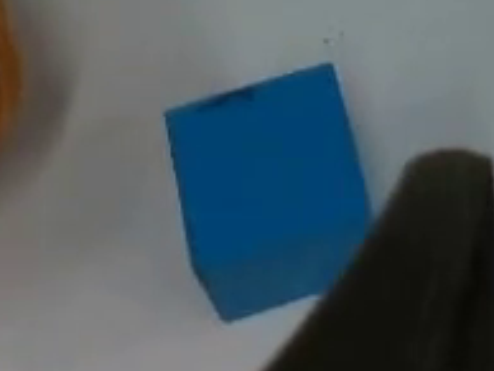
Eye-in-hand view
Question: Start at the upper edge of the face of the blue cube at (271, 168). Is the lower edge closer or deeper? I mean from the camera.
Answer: Closer

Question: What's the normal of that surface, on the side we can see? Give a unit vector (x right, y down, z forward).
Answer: [-0.18, -0.38, -0.91]

